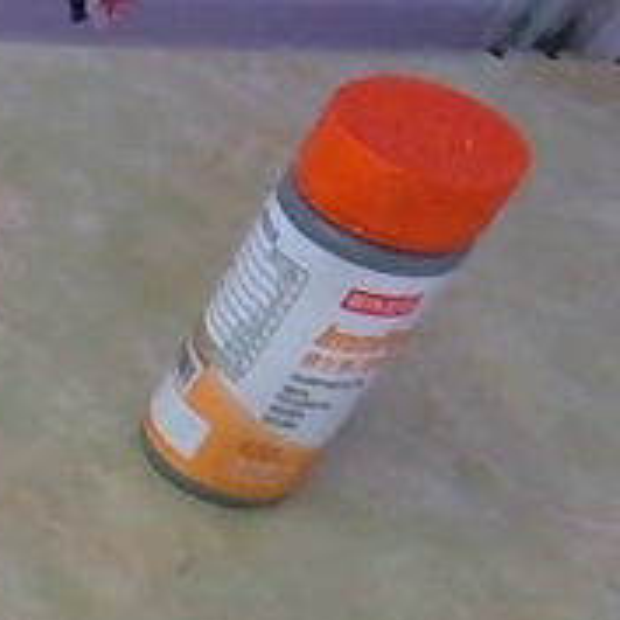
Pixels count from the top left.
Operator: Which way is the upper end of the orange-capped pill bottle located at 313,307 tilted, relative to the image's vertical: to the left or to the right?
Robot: To the right
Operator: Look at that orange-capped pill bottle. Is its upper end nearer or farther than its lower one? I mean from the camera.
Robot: Nearer
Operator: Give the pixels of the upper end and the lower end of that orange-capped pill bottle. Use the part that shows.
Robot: 462,92 and 188,488
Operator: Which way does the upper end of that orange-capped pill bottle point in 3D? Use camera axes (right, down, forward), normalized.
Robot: x=0.46, y=-0.78, z=-0.43
